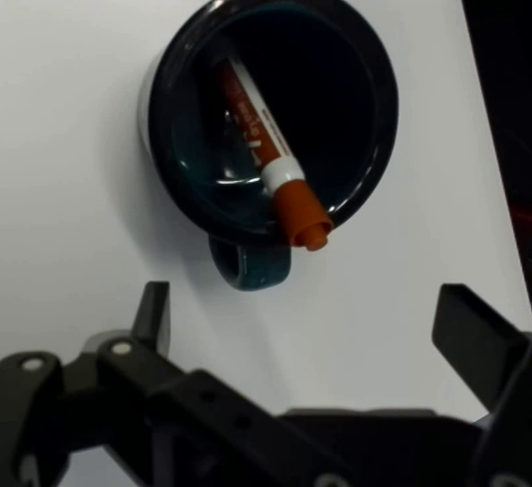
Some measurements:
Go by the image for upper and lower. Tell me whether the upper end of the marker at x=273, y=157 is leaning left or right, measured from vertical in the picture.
Left.
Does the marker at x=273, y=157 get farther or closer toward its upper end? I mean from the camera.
Farther.
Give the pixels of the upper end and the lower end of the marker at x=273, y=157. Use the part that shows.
x=227, y=61 and x=317, y=250
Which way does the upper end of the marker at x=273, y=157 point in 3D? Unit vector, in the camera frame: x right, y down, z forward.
x=-0.36, y=-0.85, z=0.40
